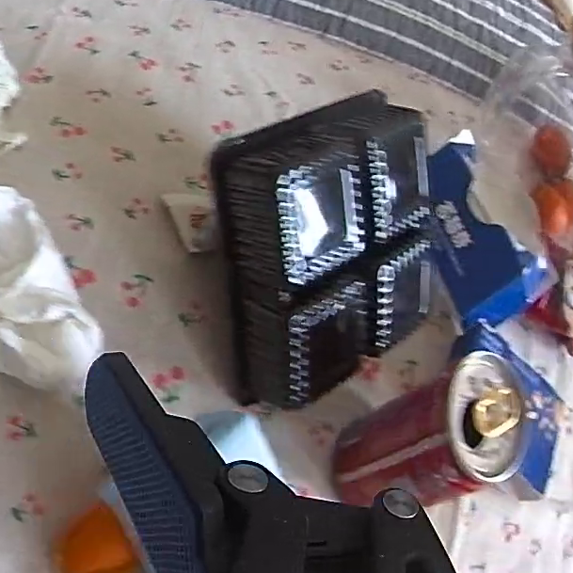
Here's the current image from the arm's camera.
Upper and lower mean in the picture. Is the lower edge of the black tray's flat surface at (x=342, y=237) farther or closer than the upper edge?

Farther.

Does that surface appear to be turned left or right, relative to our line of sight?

Right.

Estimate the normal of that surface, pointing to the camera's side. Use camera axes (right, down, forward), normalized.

[0.65, 0.25, -0.71]

